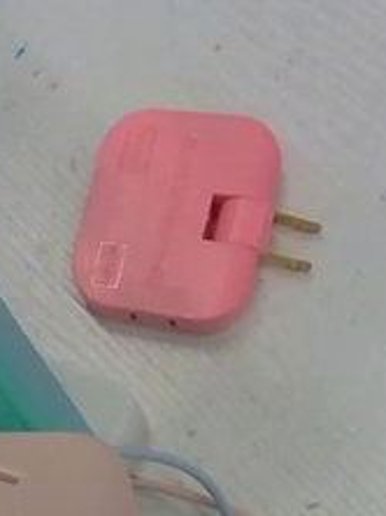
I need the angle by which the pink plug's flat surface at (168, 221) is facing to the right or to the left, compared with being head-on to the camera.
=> 6° left.
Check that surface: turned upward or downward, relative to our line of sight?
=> Up.
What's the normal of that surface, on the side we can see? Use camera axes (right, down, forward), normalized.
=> x=-0.07, y=-0.34, z=-0.94
